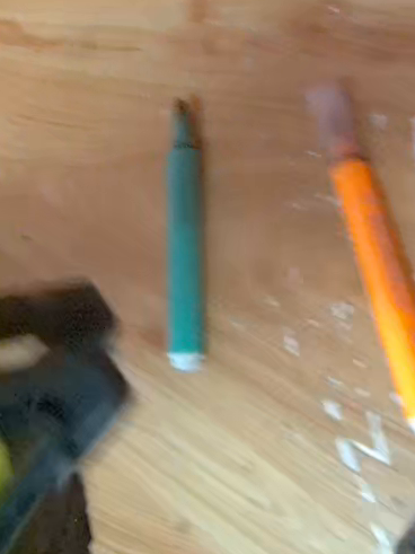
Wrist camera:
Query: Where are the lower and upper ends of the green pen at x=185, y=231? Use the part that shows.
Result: x=187, y=371 and x=184, y=99
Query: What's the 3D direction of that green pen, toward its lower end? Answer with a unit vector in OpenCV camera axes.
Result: [0.03, 0.99, -0.12]
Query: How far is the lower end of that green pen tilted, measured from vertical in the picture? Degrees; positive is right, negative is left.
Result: 1
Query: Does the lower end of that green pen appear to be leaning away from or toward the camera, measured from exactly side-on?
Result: toward the camera
